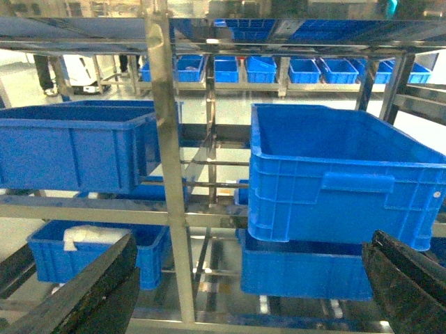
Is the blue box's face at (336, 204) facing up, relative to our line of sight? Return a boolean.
False
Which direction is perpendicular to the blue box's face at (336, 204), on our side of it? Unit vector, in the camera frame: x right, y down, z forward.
x=-0.09, y=0.44, z=-0.89
